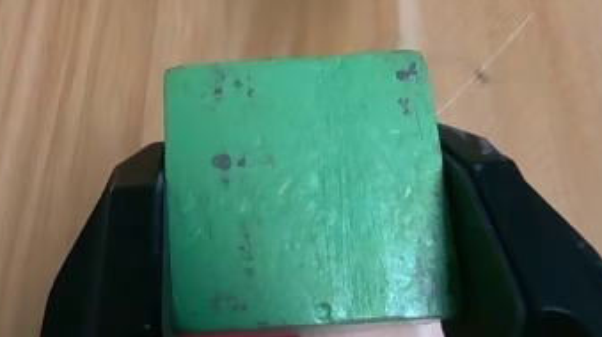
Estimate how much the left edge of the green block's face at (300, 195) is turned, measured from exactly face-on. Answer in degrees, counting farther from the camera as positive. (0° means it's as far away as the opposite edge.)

-4

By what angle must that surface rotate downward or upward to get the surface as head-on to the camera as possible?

turn it down by 13 degrees

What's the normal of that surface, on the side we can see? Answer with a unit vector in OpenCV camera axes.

(0.07, -0.26, -0.96)

